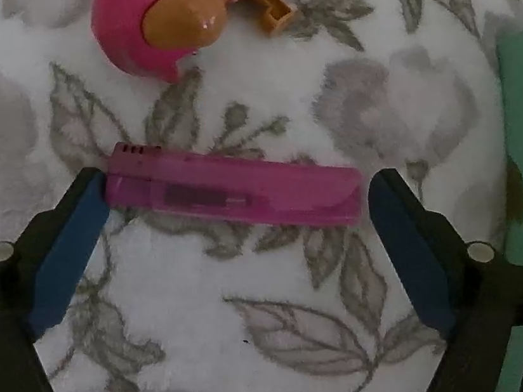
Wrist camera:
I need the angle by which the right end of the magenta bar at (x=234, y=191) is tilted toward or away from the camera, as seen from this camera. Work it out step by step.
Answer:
Ends: right (x=361, y=201); left (x=107, y=171)
Axis, left to right (right, down, forward): [0.98, 0.11, 0.15]
Result: away by 5 degrees
